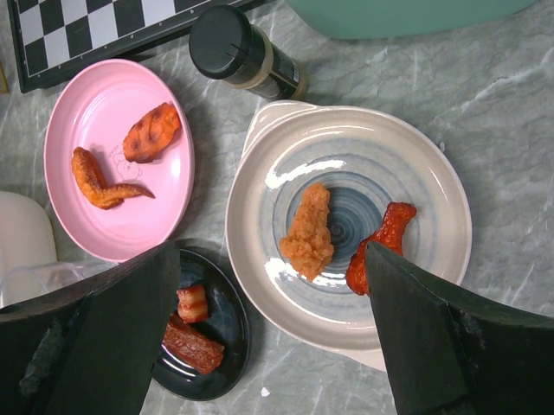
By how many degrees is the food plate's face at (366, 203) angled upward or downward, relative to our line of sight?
5° down.
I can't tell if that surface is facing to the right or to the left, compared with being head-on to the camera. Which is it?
Left.
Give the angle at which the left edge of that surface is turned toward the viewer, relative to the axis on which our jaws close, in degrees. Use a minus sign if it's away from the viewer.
-22
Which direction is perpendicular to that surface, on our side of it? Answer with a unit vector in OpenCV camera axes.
[-0.41, 0.09, -0.91]
